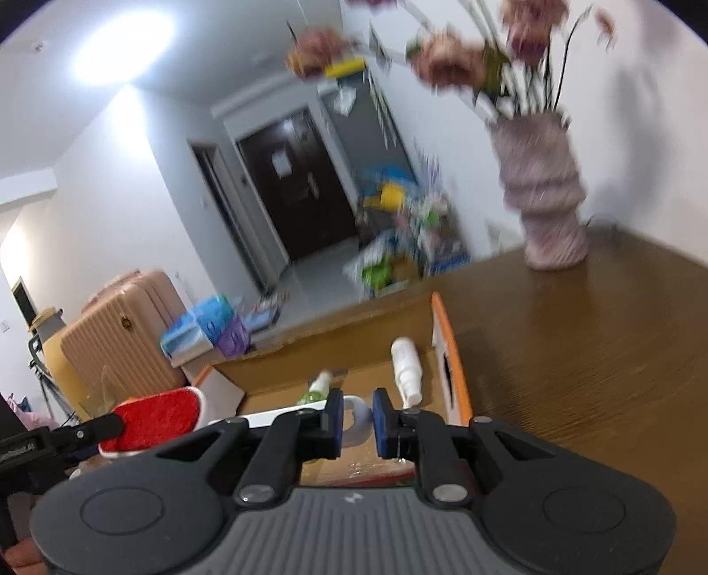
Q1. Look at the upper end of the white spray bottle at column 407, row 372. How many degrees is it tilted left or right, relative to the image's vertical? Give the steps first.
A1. Ends: upper column 400, row 337; lower column 413, row 407
Result: left by 10 degrees

